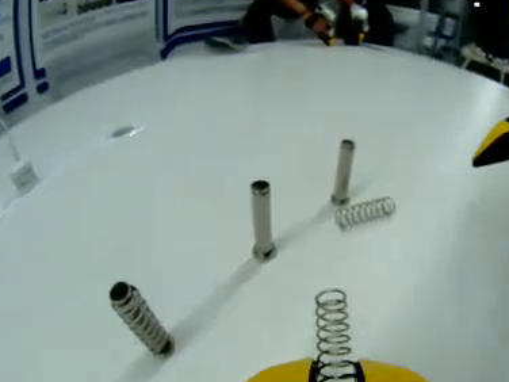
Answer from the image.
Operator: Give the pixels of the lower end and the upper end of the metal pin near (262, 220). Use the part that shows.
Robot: (265, 260) and (260, 180)
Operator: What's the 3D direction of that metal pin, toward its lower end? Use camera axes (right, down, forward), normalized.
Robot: [0.05, 0.81, 0.59]
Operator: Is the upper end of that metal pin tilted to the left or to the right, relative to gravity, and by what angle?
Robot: 0°.
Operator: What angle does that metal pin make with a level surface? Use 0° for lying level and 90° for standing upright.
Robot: 90°.
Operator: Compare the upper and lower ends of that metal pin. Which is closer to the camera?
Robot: Upper.
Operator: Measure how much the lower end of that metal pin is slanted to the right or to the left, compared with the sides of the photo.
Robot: 3° right.
